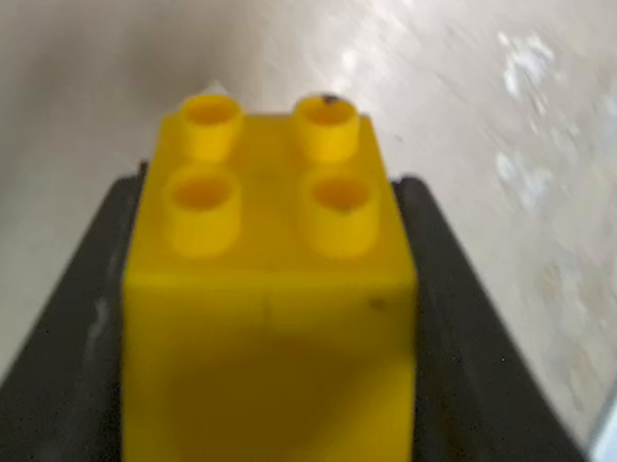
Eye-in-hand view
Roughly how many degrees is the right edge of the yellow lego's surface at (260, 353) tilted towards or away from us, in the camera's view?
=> Away from us by 3 degrees.
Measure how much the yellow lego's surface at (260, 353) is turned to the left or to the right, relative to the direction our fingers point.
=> To the right by 3 degrees.
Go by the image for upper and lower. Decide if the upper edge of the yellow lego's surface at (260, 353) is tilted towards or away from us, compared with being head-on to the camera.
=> Towards us.
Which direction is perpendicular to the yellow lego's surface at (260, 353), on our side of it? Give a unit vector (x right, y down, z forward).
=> (0.09, 0.58, -0.81)
